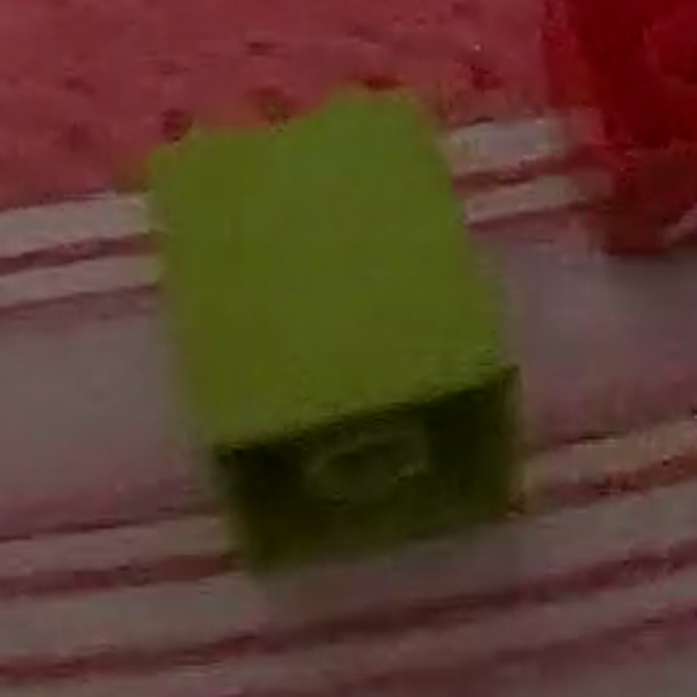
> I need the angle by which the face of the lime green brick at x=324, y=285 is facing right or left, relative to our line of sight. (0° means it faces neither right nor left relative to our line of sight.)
Left by 7°.
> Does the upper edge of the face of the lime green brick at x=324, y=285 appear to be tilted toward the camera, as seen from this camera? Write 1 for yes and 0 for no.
0
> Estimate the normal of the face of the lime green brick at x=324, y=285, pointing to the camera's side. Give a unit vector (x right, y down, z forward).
[-0.09, -0.50, -0.86]
